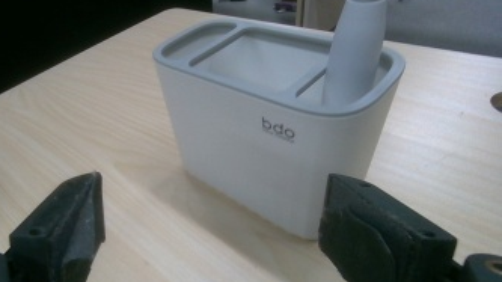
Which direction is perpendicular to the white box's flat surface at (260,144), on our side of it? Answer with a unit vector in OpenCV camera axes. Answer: x=-0.59, y=0.56, z=-0.59
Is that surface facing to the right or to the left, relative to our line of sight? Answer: Left
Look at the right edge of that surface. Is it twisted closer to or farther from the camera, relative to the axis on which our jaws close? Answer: Closer
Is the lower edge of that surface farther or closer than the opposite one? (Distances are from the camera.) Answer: Farther
